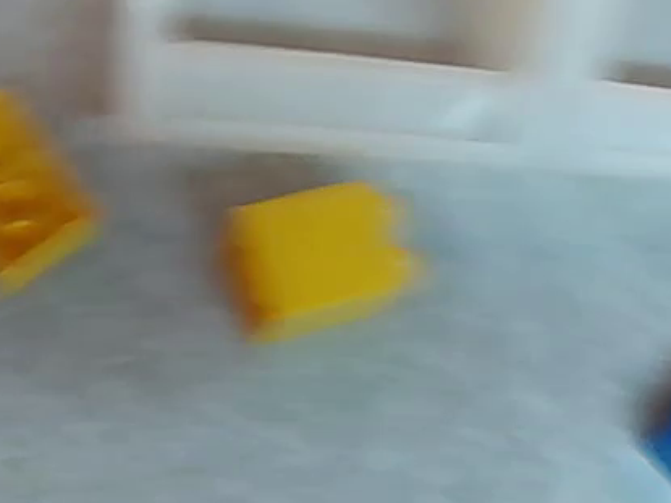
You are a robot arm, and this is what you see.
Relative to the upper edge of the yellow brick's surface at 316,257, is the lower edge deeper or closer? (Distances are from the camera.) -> Closer.
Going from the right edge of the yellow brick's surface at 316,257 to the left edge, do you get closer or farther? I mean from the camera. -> Closer.
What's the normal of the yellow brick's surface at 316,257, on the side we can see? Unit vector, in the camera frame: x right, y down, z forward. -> (0.23, -0.29, -0.93)
